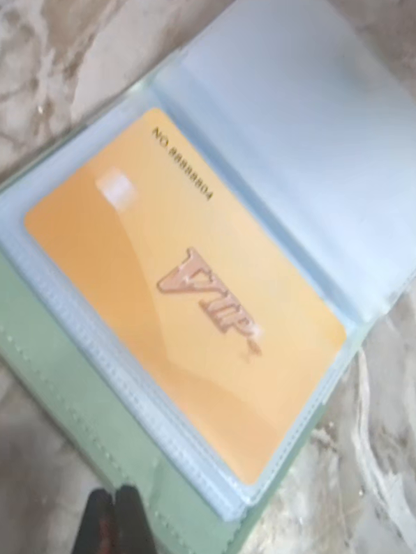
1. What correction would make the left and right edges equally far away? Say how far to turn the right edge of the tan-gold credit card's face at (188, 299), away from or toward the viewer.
turn it 26° toward the viewer
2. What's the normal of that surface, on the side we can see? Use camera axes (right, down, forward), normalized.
(0.46, -0.22, -0.86)
